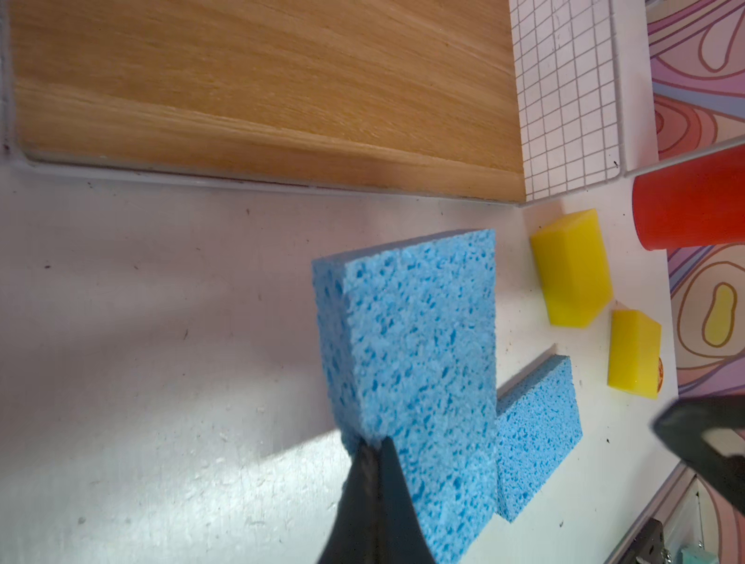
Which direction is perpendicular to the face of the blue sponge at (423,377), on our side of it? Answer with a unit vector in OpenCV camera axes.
x=0.62, y=0.10, z=-0.78
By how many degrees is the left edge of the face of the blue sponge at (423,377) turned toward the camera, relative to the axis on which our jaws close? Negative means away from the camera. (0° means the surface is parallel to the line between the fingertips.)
38
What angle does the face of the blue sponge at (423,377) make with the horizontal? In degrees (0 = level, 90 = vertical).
9°
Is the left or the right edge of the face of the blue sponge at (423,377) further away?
right
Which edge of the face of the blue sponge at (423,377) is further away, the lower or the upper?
lower
